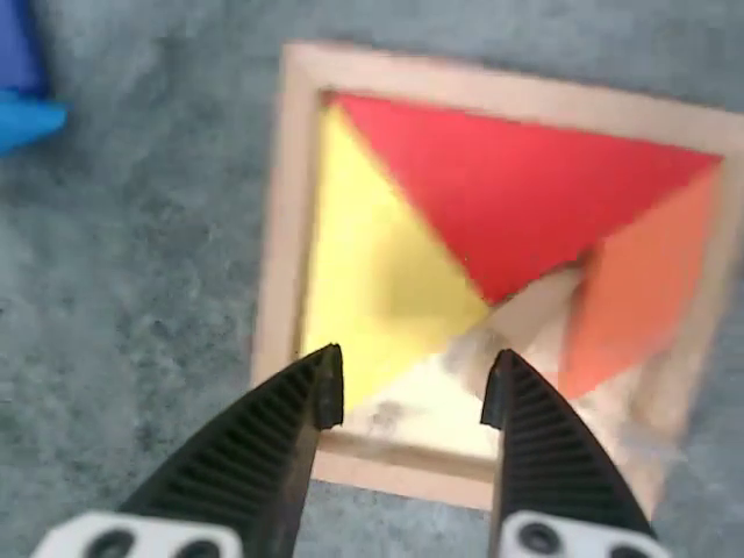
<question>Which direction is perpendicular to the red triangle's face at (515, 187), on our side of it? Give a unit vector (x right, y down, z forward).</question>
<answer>(-0.06, 0.21, -0.98)</answer>
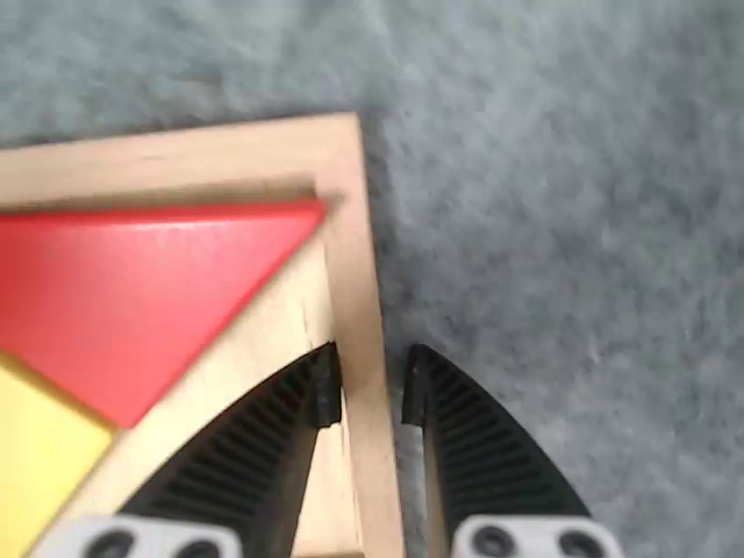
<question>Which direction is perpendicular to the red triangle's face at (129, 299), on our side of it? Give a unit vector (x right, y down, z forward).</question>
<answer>(-0.03, 0.35, -0.94)</answer>
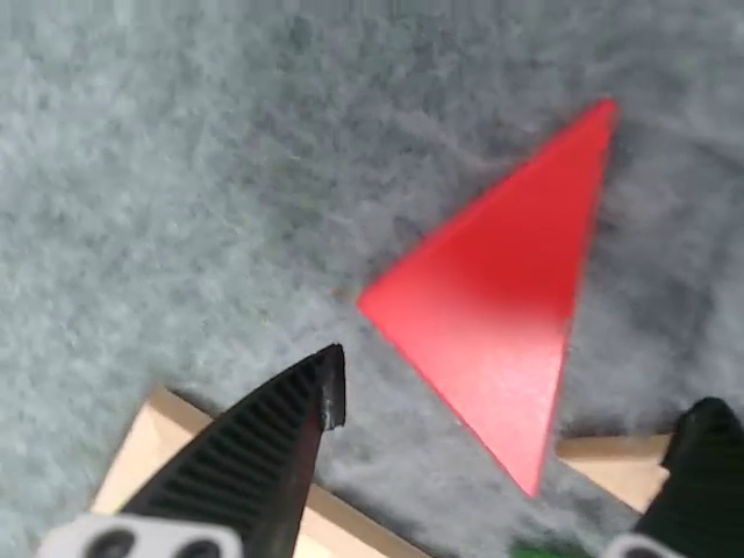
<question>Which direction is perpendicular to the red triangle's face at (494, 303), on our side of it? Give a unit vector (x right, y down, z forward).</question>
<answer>(-0.29, 0.28, -0.92)</answer>
